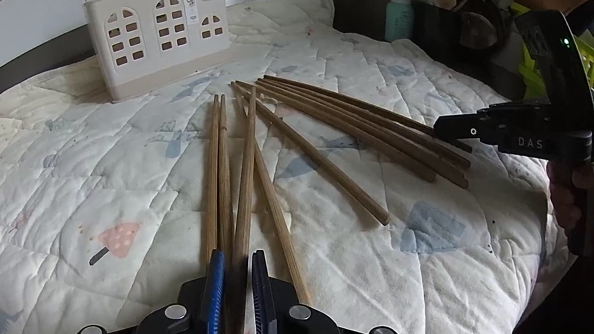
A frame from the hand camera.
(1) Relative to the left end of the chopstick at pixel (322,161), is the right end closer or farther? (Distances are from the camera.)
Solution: closer
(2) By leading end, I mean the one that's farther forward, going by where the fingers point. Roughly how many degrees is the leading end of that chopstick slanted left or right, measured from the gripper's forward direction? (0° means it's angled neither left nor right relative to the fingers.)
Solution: 26 degrees left
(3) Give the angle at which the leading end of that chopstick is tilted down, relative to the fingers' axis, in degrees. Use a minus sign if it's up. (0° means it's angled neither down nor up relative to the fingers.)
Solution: -25
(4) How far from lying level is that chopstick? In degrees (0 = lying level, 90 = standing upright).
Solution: 0 degrees
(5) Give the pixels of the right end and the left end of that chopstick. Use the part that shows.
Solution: (387,223) and (254,103)
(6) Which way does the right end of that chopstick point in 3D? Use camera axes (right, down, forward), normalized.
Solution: [0.55, 0.55, -0.64]
